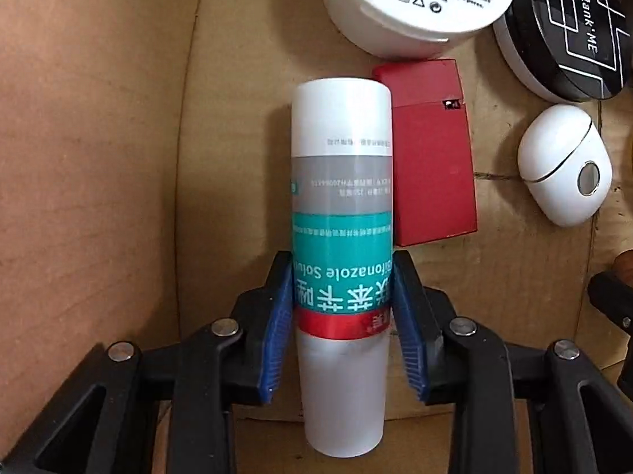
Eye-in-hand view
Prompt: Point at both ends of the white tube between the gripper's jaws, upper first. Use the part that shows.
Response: (343, 78) and (341, 457)

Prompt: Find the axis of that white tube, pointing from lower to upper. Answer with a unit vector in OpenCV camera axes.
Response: (-0.01, -0.98, -0.20)

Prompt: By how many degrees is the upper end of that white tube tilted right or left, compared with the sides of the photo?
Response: 0 degrees

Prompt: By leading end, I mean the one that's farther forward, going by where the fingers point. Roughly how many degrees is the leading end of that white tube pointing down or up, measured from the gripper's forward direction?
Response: 75 degrees up

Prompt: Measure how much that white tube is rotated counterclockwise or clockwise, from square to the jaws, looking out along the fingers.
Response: 0 degrees

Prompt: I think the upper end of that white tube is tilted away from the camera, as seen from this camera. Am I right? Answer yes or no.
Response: no

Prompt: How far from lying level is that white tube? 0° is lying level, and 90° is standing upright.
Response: 1 degree

